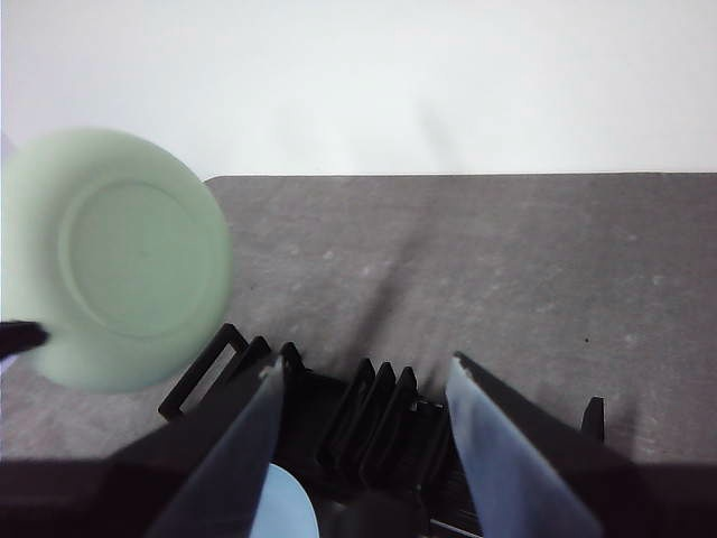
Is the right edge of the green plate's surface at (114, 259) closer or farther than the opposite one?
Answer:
Farther
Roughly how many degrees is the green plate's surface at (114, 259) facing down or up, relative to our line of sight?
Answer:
8° up
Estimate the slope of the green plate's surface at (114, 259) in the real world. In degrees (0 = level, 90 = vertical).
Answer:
78°
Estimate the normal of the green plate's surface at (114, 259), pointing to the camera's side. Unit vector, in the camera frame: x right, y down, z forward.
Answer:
[0.80, -0.10, -0.59]
